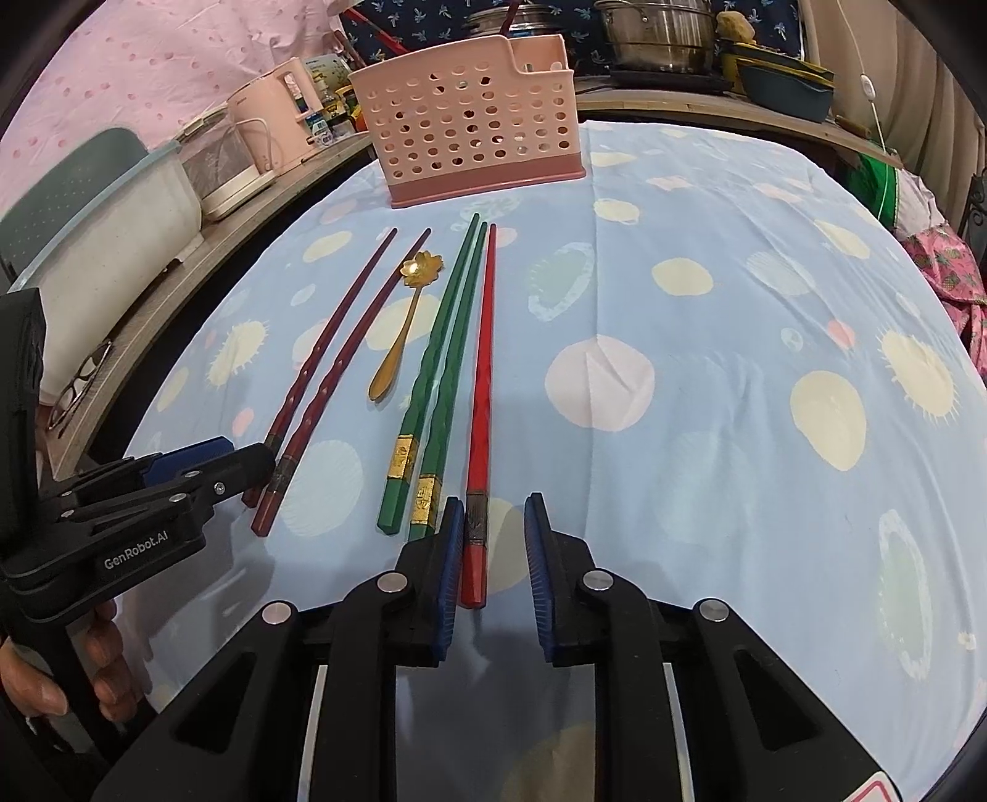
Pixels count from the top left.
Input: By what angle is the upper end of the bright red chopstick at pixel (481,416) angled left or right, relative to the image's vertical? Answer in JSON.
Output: {"direction": "right", "degrees": 3}
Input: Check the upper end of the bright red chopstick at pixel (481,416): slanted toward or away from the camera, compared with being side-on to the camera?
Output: Away.
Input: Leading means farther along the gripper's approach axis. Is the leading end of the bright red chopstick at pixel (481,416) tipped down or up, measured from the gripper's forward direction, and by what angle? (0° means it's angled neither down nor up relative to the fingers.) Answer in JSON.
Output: {"direction": "up", "degrees": 39}
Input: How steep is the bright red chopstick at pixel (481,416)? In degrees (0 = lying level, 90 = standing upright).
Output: 1°.
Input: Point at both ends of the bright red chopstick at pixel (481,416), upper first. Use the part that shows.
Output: (493,224) and (471,608)
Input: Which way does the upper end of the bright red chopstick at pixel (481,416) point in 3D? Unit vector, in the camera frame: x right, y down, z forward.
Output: x=0.03, y=-0.78, z=0.62
